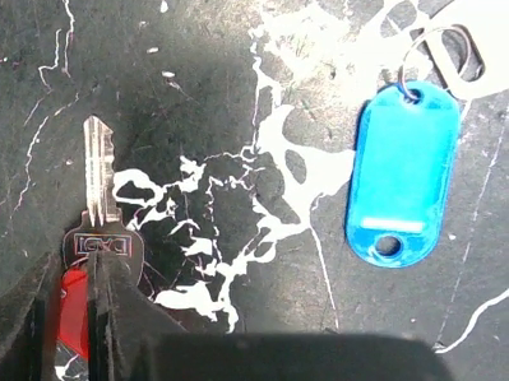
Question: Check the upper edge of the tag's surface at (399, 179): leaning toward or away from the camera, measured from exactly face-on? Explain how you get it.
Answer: Normal (right, down, forward): [-0.05, 0.20, -0.98]
Result: Toward.

